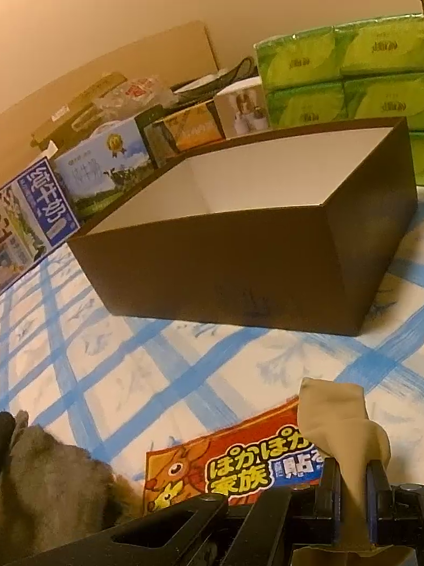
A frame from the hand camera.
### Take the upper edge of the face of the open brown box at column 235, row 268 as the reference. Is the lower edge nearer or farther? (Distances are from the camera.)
Farther

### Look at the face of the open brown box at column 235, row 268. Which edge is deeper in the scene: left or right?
The left edge

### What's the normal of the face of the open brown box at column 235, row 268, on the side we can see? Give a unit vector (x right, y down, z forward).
x=-0.53, y=0.61, z=-0.59

